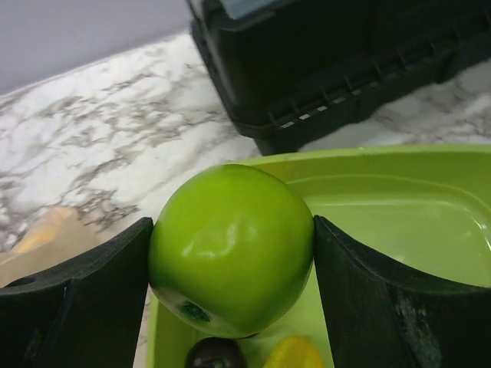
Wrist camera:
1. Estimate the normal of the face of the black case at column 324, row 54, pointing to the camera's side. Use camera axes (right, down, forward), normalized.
[0.31, 0.76, -0.57]
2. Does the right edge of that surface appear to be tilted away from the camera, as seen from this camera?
Yes.
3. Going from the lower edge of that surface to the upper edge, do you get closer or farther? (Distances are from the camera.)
Closer.
